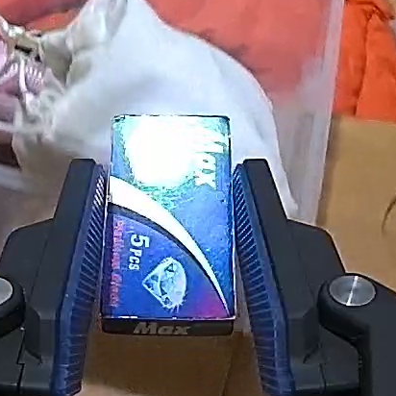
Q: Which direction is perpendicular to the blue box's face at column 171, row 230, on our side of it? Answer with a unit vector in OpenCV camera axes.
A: x=0.05, y=-0.36, z=-0.93
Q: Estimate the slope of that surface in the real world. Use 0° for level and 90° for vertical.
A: 19 deg
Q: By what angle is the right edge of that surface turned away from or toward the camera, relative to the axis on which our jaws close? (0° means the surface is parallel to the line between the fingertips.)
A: 1 deg toward
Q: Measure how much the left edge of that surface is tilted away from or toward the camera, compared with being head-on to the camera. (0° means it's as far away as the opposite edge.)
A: 0 deg
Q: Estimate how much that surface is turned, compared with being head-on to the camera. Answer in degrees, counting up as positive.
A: 18
